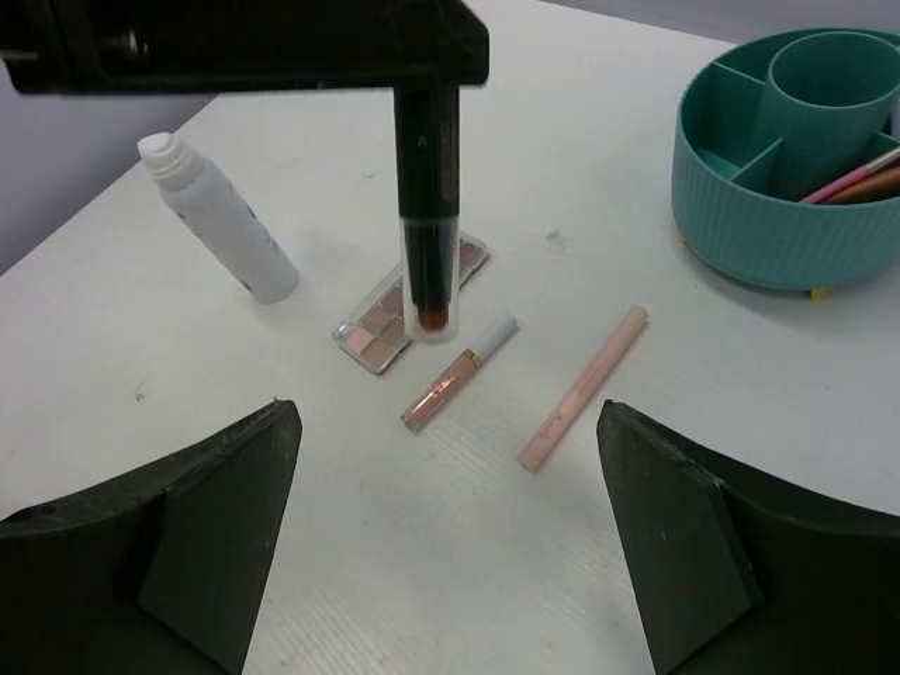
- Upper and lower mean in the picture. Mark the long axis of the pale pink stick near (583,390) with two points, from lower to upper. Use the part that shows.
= (524,468) and (643,309)
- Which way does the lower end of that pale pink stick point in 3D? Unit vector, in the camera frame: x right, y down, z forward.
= x=-0.63, y=0.73, z=-0.27
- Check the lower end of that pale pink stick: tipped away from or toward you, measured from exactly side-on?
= Toward
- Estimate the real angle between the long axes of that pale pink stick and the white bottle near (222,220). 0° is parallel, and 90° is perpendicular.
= 90°
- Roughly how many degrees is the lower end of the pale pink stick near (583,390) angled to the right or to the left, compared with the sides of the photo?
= 37° left
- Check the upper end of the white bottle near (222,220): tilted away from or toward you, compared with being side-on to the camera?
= Toward
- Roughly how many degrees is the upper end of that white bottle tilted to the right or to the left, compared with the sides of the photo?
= 40° left
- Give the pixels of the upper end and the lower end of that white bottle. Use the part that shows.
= (149,134) and (286,297)
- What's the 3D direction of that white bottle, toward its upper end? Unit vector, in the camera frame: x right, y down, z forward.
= x=-0.25, y=-0.52, z=-0.81
